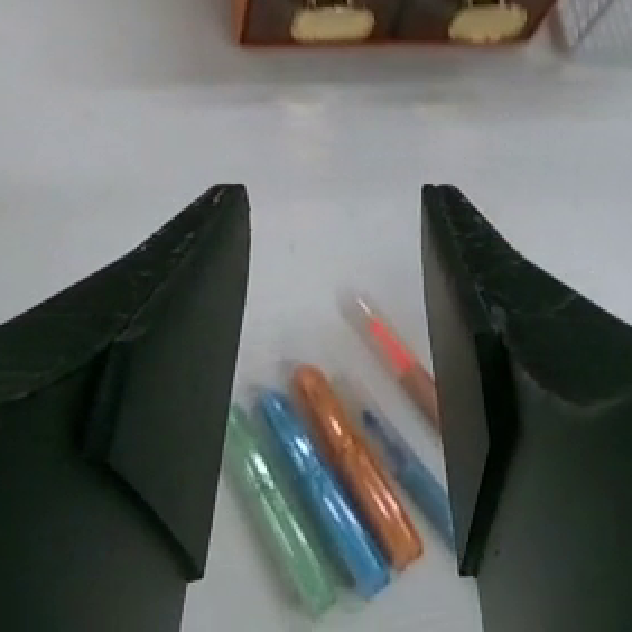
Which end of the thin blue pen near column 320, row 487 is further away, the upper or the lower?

Upper.

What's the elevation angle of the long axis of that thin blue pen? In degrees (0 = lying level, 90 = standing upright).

9°.

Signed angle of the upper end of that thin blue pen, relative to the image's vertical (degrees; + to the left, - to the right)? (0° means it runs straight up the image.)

29

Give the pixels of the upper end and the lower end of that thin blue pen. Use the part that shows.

column 265, row 389 and column 379, row 592

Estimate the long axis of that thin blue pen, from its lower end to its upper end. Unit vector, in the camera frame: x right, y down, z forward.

x=-0.51, y=-0.80, z=0.32

